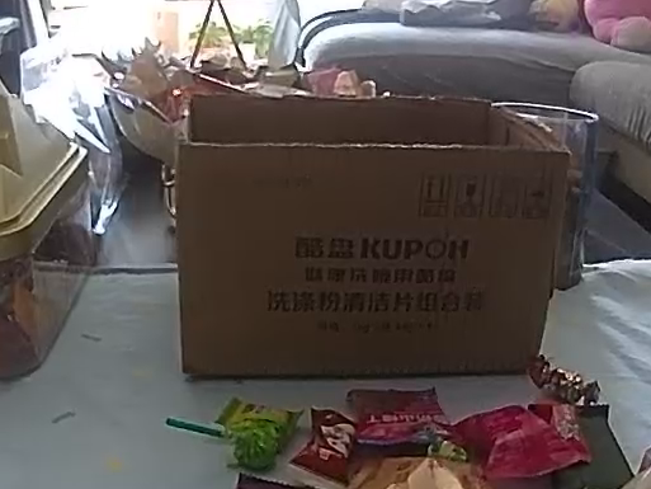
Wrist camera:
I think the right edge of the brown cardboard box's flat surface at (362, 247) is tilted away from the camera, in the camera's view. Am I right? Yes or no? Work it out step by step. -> Normal (right, down, forward): (0.10, 0.38, -0.92)
Result: yes
